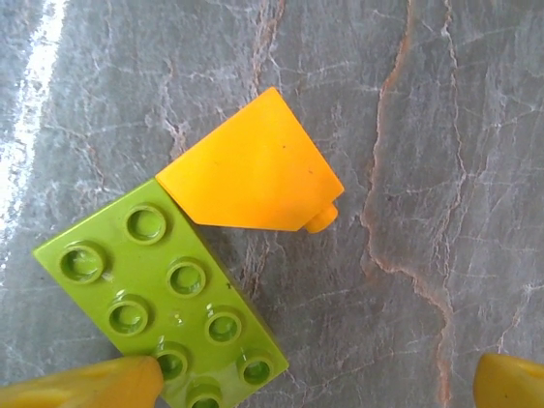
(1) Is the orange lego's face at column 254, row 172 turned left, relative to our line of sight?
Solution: no
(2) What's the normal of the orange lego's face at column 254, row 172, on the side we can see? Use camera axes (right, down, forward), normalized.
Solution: (0.22, 0.14, -0.97)
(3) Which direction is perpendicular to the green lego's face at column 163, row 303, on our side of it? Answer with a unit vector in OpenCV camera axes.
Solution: (0.20, 0.18, -0.96)
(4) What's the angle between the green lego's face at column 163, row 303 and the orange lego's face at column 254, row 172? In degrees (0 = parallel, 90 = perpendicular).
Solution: 2 deg
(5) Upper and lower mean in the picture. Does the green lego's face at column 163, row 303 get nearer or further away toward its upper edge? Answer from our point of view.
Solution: nearer
